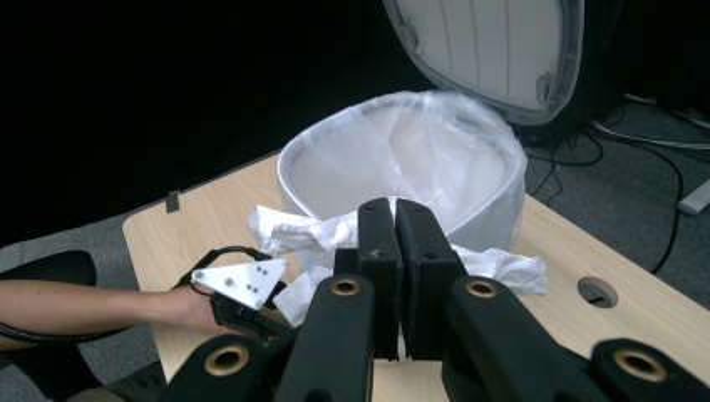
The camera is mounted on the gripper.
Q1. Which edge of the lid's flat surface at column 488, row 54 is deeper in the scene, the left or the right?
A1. left

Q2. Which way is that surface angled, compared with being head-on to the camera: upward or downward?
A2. down

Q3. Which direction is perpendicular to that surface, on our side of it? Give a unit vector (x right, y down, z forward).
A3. [-0.71, 0.69, -0.12]

